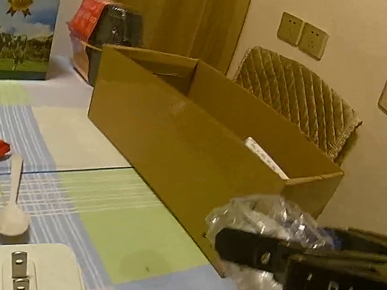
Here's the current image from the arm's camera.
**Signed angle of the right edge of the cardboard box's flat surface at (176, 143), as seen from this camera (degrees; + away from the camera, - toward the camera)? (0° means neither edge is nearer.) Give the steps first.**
Normal (right, down, forward): [-0.68, 0.05, -0.73]
Result: -46

